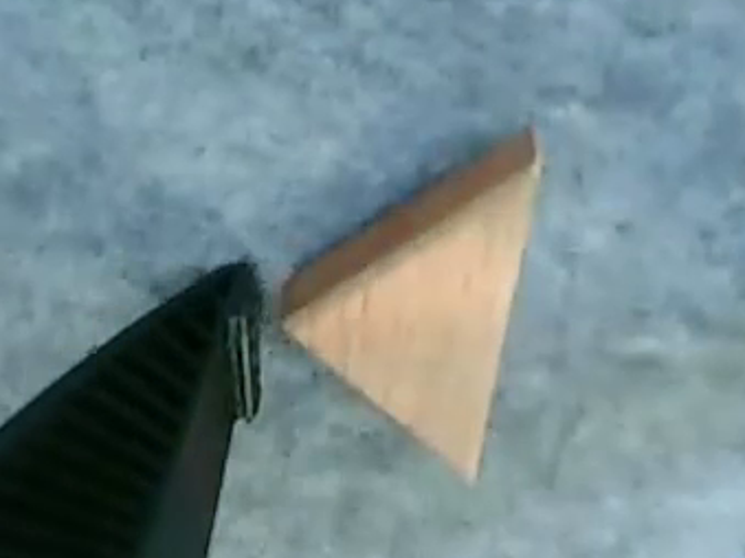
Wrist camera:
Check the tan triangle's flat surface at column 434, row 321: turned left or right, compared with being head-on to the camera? Right
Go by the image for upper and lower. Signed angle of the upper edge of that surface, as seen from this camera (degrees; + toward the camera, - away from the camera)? 43
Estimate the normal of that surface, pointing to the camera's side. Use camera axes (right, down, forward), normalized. x=0.08, y=0.65, z=-0.76
